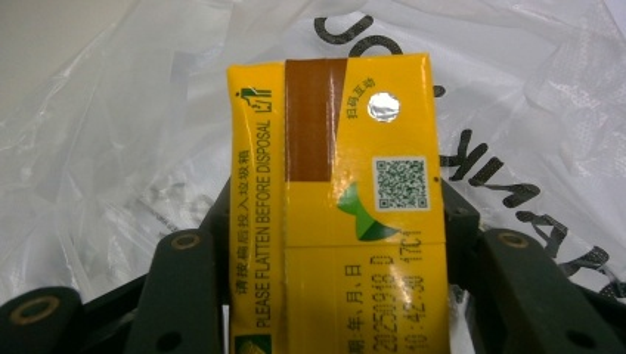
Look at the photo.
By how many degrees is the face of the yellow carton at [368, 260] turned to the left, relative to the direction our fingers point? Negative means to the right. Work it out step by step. Normal (right, down, forward): (-0.03, -0.07, -1.00)
Fingers: (-0.01, -0.31, 0.95)
Result: 2
